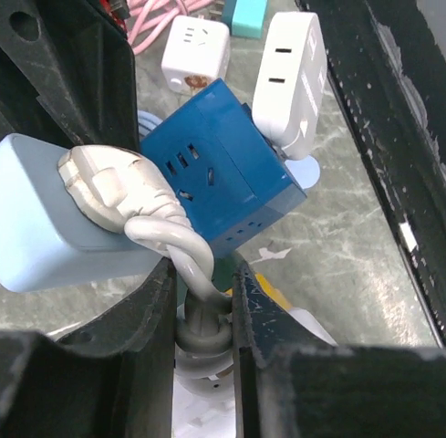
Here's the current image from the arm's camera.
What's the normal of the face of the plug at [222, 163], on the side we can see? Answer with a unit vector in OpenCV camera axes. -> x=-0.27, y=0.00, z=-0.96
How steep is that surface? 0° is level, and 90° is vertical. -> 15°
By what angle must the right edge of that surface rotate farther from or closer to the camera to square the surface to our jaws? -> turn it 15° farther from the camera
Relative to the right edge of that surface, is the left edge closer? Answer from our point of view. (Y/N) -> N
